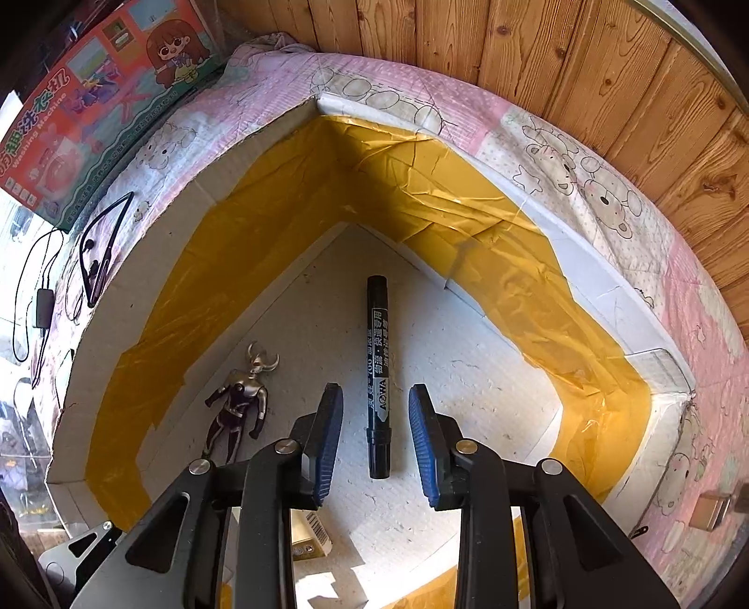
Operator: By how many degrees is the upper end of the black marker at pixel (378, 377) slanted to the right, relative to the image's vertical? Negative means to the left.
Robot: -2
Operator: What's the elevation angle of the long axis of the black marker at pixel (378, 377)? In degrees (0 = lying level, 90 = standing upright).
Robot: 0°
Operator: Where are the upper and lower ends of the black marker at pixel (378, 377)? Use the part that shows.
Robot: (375, 275) and (381, 479)
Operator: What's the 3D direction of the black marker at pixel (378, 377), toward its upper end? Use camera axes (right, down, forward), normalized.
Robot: x=-0.03, y=-0.96, z=0.28
